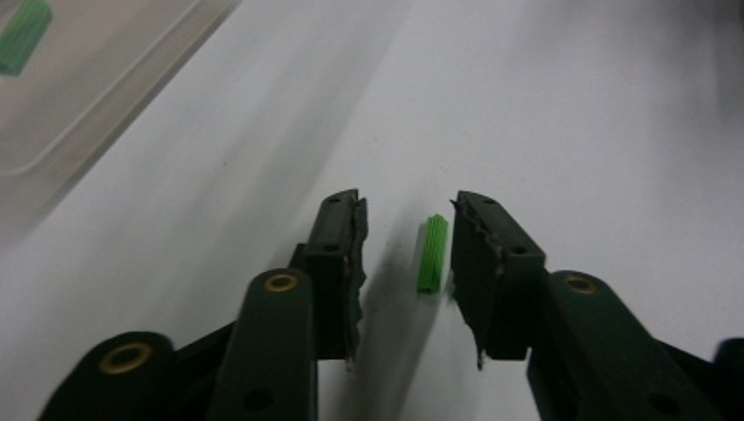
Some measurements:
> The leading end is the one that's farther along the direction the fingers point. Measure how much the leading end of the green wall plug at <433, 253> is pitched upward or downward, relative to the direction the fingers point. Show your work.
Ends: upper <438, 214>; lower <427, 293>
Axis, lower to upper (right, down, forward): (0.21, -0.86, 0.47)
Fingers: (0.00, -0.30, 0.95)
Result: Up by 44°.
